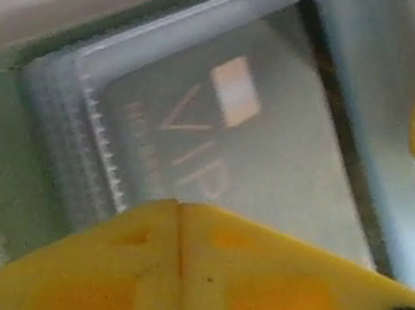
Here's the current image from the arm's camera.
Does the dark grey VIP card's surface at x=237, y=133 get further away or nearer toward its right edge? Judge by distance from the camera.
further away
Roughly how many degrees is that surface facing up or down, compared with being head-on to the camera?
1° down
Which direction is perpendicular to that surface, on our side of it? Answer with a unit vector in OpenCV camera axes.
x=0.64, y=0.05, z=-0.77
